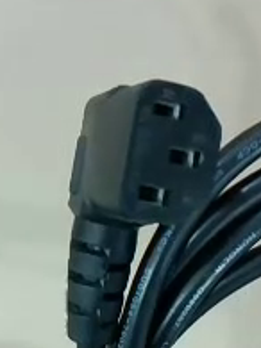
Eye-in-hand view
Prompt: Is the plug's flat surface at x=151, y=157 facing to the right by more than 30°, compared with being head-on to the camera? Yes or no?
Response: No.

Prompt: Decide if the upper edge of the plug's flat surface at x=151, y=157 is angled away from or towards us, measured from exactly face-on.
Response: Towards.

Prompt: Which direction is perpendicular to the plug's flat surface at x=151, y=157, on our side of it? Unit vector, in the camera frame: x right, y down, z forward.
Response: [0.25, 0.23, -0.94]

